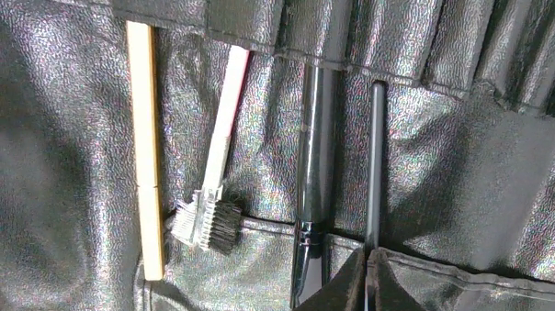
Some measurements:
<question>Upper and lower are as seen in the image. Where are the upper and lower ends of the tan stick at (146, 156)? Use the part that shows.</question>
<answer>(138, 23) and (154, 280)</answer>
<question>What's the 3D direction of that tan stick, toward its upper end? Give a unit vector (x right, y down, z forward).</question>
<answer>x=0.08, y=-0.95, z=-0.31</answer>
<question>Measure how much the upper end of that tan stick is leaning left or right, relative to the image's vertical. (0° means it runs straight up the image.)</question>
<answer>Left by 4 degrees.</answer>
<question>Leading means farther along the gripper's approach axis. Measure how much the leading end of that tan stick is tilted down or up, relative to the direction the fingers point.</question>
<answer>Up by 64 degrees.</answer>
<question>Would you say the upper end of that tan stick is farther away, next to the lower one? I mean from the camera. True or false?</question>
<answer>False.</answer>
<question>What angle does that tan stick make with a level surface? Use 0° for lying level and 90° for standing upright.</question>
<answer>1 degree.</answer>
